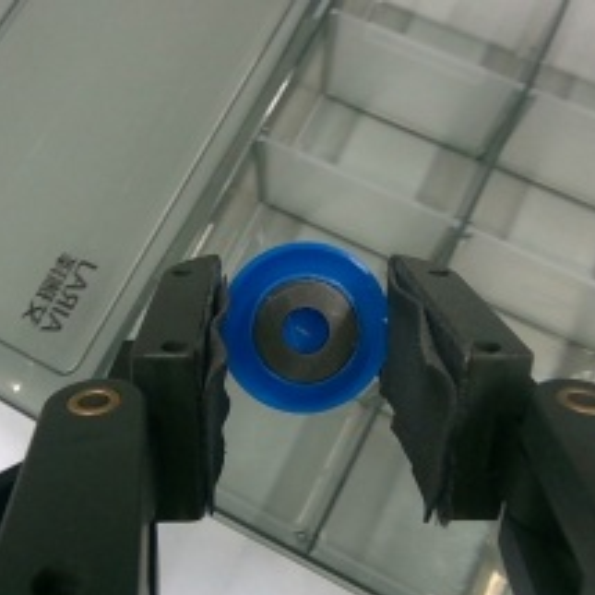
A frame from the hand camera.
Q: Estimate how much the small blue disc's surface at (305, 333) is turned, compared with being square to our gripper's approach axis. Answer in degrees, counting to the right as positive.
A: 0
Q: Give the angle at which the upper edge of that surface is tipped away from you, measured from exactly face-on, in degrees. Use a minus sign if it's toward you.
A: -5
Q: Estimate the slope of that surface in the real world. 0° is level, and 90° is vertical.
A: 19 deg
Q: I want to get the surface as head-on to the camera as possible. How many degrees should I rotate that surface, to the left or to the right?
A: turn it left by 3 deg
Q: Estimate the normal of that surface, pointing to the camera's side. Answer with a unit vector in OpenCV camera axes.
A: x=0.05, y=0.03, z=-1.00
